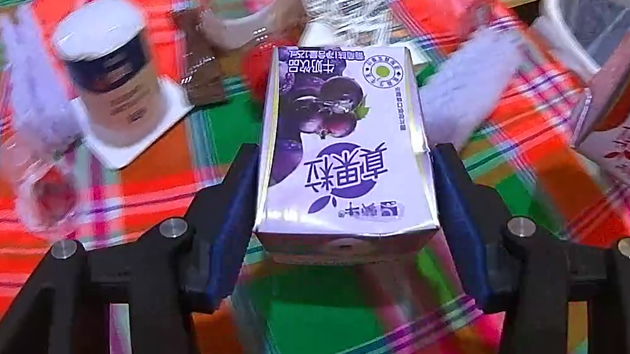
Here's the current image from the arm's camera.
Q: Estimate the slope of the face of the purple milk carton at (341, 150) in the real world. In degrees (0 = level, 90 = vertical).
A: 5 deg
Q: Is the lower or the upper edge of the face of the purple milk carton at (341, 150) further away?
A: The upper edge
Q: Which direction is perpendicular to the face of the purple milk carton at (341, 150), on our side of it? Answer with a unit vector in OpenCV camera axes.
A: (0.00, -0.50, -0.86)
